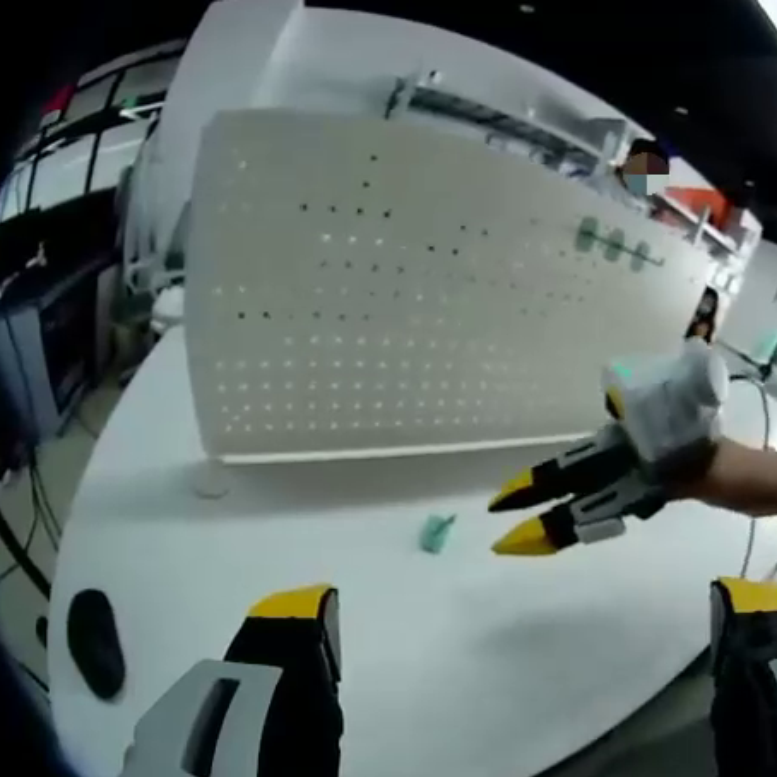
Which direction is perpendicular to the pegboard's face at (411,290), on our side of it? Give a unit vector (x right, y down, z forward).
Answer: x=0.20, y=0.50, z=-0.84
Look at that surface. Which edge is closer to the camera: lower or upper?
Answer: Upper
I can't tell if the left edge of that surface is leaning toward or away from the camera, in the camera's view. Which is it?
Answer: Toward
